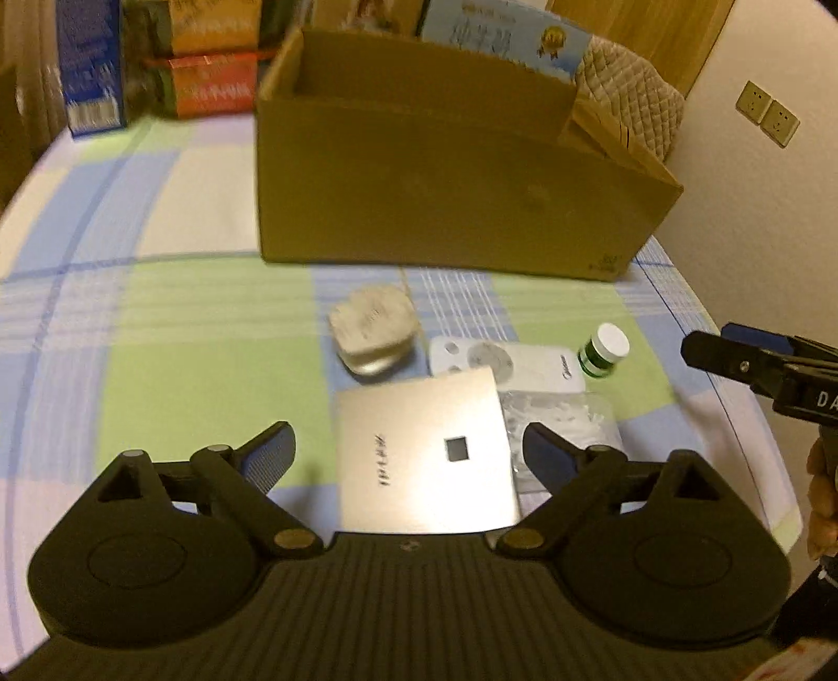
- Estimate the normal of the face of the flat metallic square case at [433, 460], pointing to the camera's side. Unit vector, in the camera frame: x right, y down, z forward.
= x=-0.07, y=-0.46, z=-0.89
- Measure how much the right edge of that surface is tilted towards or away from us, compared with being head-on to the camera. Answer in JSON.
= {"direction": "towards", "degrees": 2}
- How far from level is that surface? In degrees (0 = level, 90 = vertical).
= 20 degrees
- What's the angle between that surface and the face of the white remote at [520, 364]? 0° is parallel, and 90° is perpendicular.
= 20 degrees
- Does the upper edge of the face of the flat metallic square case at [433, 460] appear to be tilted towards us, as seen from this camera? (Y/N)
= N
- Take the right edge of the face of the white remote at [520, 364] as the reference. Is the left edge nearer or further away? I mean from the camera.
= nearer
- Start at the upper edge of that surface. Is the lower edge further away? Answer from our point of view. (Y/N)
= N
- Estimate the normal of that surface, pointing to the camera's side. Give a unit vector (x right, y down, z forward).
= x=0.24, y=-0.58, z=-0.78
